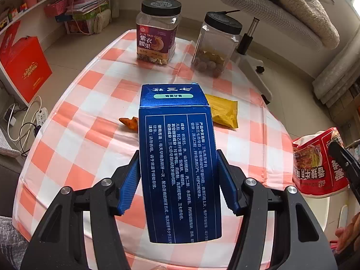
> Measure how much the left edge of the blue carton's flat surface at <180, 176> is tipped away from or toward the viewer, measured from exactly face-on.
toward the viewer by 7 degrees
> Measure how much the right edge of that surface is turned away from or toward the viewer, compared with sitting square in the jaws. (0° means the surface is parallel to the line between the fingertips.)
away from the viewer by 6 degrees
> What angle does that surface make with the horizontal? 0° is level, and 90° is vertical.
15 degrees
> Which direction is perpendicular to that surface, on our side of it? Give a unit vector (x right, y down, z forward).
x=0.13, y=-0.16, z=-0.98
